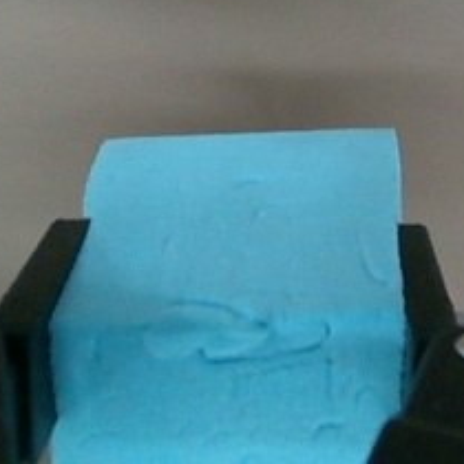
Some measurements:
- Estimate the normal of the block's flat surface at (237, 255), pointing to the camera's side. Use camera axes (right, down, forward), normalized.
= (-0.09, -0.81, -0.58)
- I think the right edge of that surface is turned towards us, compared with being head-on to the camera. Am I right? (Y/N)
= Y
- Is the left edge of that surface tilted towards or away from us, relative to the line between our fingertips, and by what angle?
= 2 deg away
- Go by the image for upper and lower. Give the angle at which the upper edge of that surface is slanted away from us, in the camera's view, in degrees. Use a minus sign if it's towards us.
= 53
